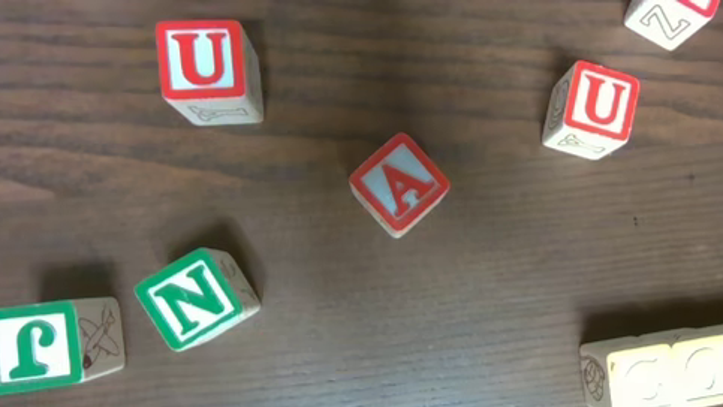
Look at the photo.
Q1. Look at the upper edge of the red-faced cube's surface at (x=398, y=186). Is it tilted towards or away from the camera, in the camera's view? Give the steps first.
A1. Normal (right, down, forward): (-0.04, -0.14, -0.99)
Result: away from the camera

